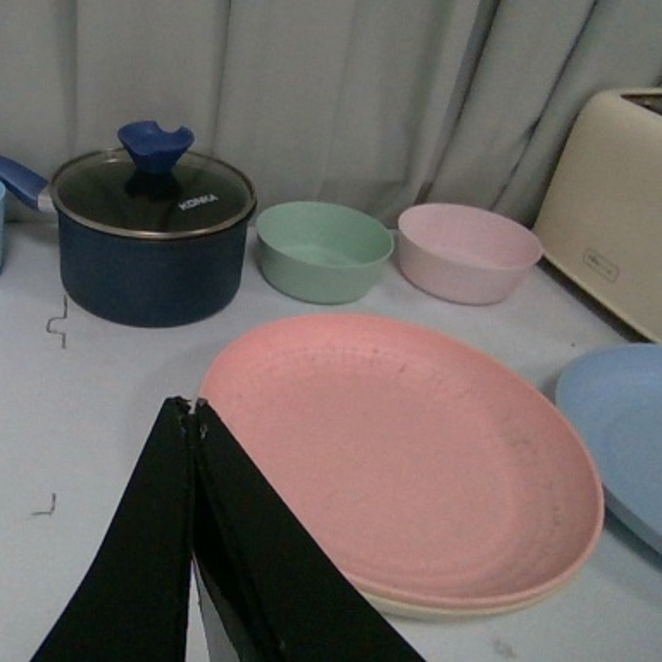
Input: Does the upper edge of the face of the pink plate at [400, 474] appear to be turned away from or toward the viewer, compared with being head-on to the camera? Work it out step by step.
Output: Normal (right, down, forward): [0.16, -0.81, -0.56]
Result: away
